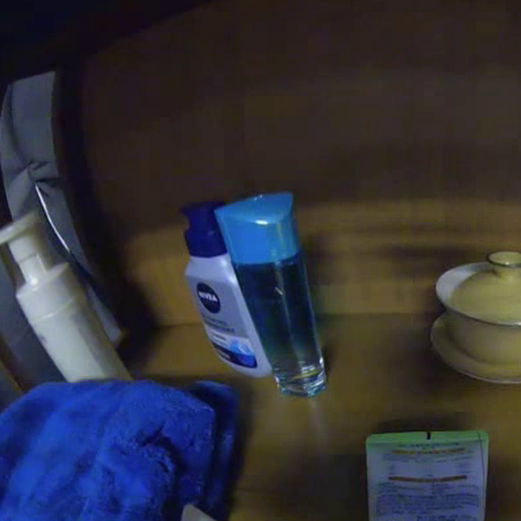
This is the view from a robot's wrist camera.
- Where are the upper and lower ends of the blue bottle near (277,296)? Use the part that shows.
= (248,198) and (310,395)
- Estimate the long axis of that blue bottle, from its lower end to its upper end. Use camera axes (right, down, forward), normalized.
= (-0.26, -0.88, -0.40)
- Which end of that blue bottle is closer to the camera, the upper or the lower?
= upper
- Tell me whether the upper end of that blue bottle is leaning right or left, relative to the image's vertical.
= left
